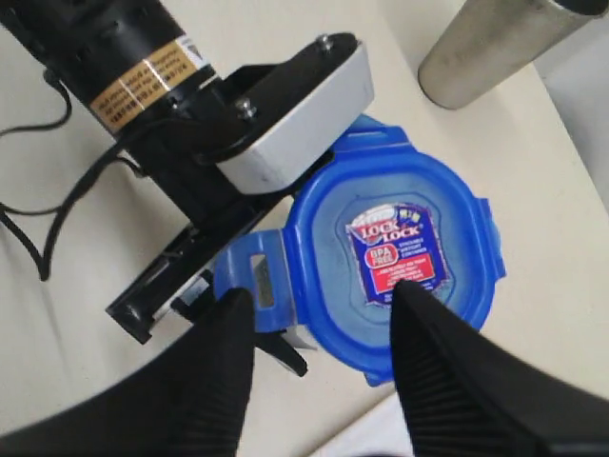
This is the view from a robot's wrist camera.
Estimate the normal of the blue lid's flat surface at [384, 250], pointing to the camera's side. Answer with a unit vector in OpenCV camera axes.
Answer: (0.31, -0.21, -0.93)
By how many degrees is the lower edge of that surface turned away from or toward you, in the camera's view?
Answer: 11 degrees toward
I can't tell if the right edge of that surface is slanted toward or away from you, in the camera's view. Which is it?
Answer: away
